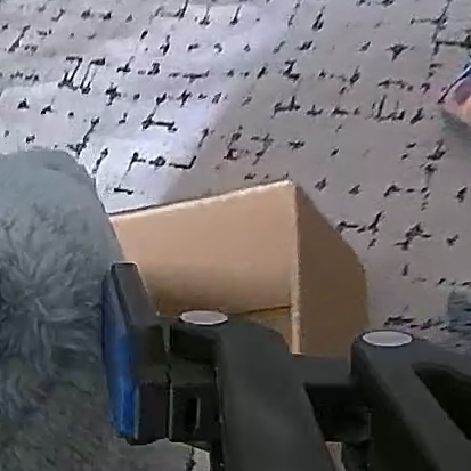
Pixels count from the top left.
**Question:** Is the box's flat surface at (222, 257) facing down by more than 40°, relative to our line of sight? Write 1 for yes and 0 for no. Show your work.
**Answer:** Normal (right, down, forward): (-0.01, 0.82, -0.57)
Result: 1

